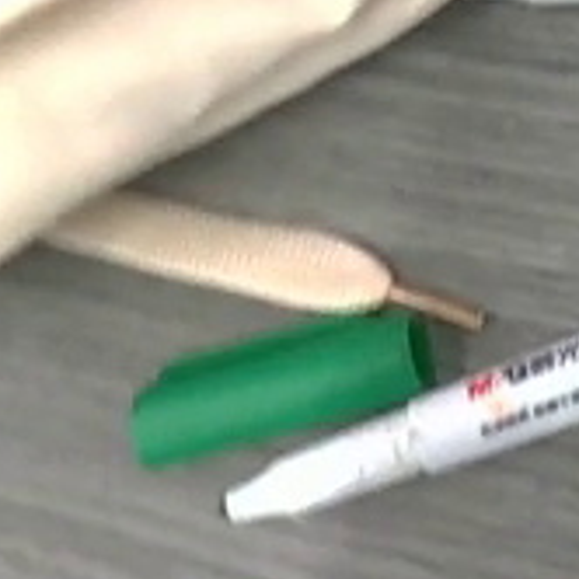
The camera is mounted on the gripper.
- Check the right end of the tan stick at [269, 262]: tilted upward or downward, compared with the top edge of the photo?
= Down
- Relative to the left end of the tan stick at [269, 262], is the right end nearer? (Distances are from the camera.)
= Yes
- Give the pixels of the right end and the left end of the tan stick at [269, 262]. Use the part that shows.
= [485, 313] and [46, 211]
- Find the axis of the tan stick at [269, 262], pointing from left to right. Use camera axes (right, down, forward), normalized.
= [0.90, 0.20, -0.40]
